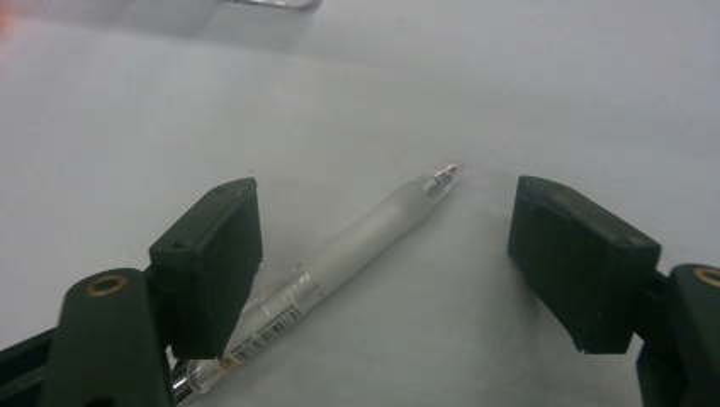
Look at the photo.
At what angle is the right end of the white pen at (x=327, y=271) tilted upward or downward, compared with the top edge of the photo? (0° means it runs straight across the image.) Upward by 40°
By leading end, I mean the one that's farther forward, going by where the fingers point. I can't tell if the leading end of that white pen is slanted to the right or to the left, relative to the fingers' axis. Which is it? To the right
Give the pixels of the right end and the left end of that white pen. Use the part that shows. (x=456, y=163) and (x=175, y=397)
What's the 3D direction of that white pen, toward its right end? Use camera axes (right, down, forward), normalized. x=0.76, y=-0.61, z=0.25
